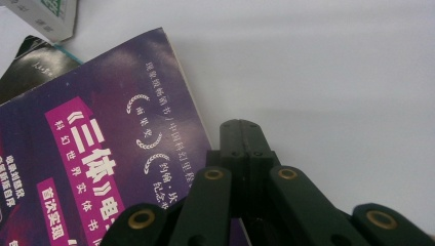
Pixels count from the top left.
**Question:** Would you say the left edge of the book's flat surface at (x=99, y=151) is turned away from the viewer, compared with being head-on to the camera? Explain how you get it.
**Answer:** Normal (right, down, forward): (-0.16, -0.21, -0.96)
Result: Yep.

